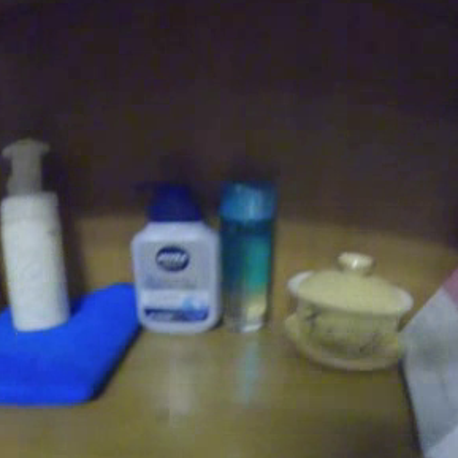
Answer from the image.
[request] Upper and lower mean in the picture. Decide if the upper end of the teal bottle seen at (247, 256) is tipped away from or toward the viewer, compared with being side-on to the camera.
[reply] Toward.
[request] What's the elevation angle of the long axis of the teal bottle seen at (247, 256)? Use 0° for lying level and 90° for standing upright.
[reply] 88 degrees.
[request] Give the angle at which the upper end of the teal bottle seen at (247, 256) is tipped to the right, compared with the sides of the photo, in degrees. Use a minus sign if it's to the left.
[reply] 0
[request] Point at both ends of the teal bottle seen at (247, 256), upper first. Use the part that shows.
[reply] (246, 183) and (246, 332)
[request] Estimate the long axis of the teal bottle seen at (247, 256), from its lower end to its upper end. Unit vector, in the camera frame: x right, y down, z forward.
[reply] (-0.01, -0.96, -0.27)
